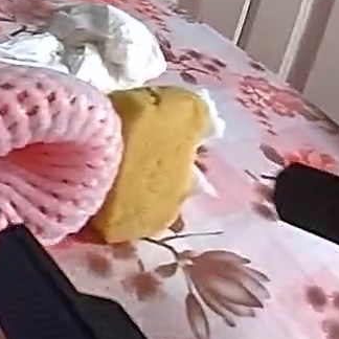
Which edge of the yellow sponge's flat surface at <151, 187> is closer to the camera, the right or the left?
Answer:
the left edge
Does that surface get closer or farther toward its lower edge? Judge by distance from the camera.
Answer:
farther
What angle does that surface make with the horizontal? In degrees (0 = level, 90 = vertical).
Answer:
85 degrees
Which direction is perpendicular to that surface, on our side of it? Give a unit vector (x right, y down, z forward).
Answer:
(0.59, 0.54, -0.60)
